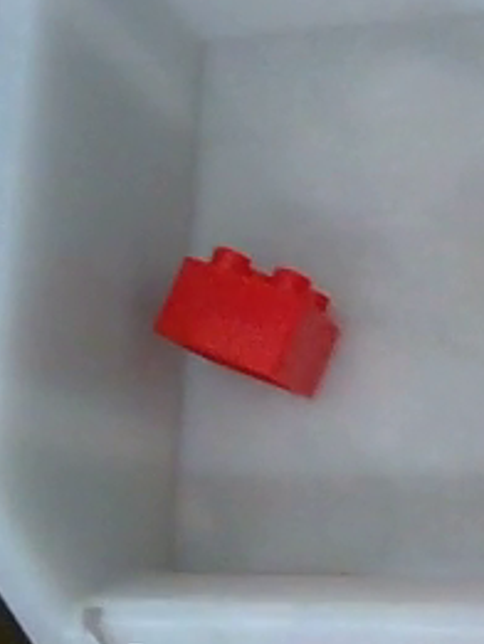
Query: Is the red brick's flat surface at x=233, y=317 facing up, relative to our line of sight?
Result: Yes.
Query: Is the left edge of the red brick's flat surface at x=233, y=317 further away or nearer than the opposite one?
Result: Further away.
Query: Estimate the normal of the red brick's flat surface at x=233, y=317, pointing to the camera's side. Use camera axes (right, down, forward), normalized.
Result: [-0.33, -0.24, -0.91]
